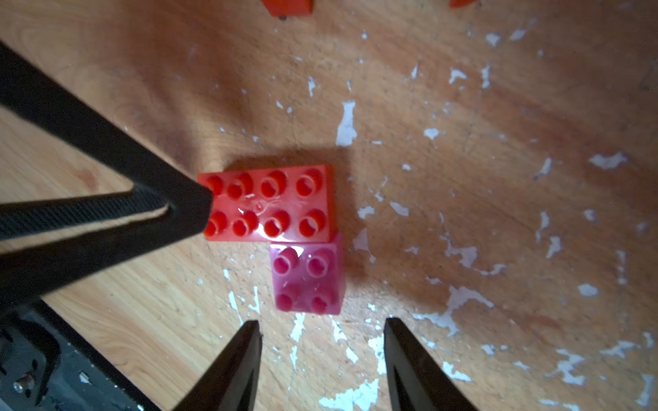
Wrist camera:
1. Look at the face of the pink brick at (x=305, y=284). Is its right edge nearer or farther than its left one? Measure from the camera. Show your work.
Normal (right, down, forward): x=-0.19, y=0.14, z=-0.97
Result: Nearer
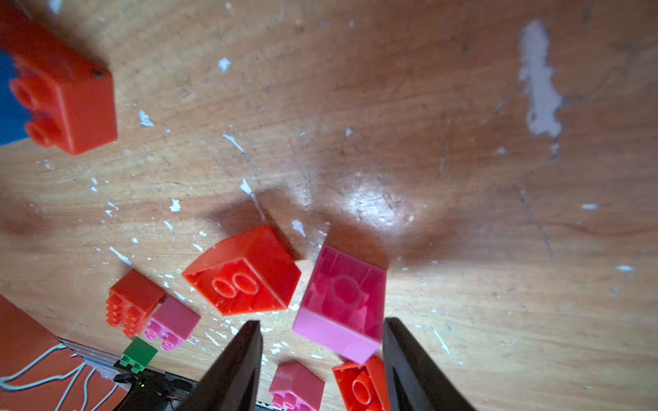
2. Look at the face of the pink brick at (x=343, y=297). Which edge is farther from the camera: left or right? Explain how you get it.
Normal (right, down, forward): x=0.23, y=-0.76, z=-0.61
Result: The right edge
